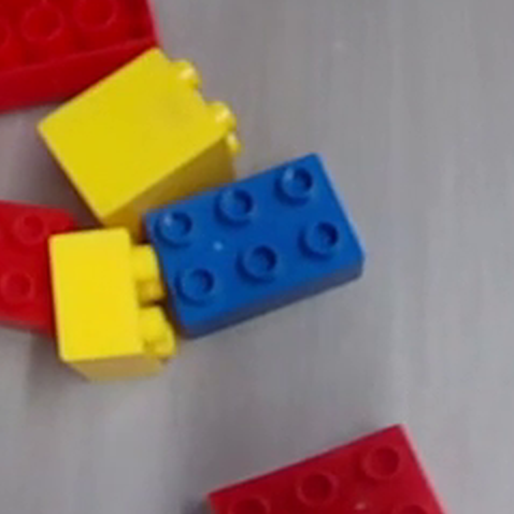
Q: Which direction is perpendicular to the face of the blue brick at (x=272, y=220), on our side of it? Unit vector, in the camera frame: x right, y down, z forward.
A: [-0.02, -0.24, -0.97]
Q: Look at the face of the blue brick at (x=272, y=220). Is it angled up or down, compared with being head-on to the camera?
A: Up
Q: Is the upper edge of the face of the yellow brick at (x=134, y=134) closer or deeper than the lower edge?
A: Deeper
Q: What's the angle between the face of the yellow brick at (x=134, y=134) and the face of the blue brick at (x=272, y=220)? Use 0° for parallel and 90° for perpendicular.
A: 2°
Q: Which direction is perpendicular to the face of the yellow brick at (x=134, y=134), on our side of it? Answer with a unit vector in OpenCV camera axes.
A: [-0.06, -0.25, -0.97]
